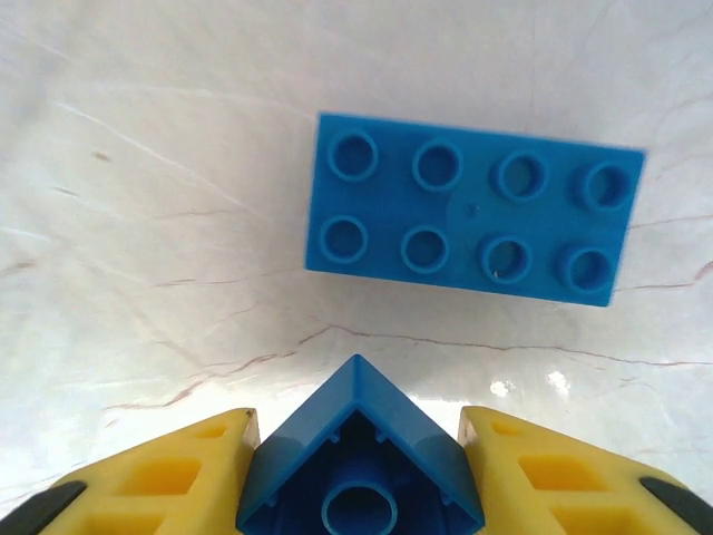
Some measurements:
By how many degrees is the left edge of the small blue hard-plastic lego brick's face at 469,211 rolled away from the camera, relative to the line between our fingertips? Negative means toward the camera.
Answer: 4
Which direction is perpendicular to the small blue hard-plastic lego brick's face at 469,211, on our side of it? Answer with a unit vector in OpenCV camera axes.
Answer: (-0.06, 0.21, -0.98)
